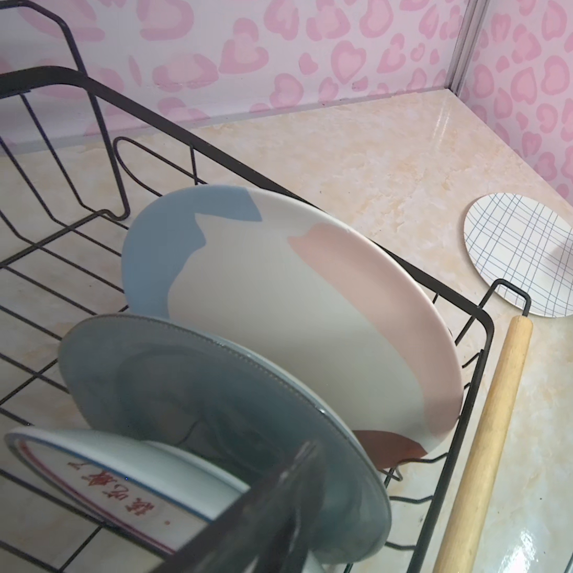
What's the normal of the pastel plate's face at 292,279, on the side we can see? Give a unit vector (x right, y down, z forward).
(-0.55, 0.55, -0.63)
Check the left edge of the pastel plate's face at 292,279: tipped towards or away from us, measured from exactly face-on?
Away from us
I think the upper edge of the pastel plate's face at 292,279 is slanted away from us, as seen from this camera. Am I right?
No
